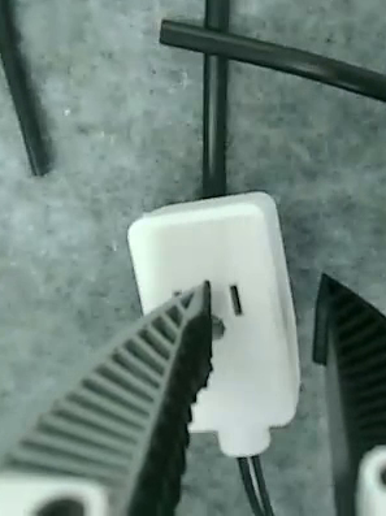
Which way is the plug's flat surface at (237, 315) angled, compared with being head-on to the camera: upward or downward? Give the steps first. Normal (right, down, forward): [-0.27, 0.26, -0.93]
Result: downward
